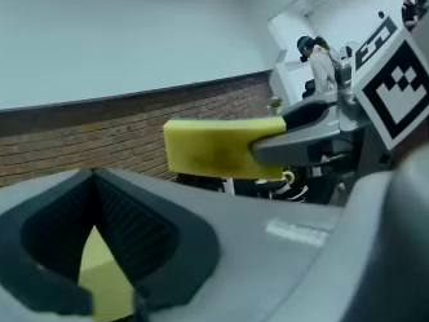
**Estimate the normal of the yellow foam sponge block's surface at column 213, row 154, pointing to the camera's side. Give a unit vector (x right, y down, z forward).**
x=-0.17, y=0.47, z=-0.86

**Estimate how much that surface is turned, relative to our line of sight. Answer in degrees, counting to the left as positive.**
11

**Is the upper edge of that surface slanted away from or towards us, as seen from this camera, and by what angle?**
27 deg towards

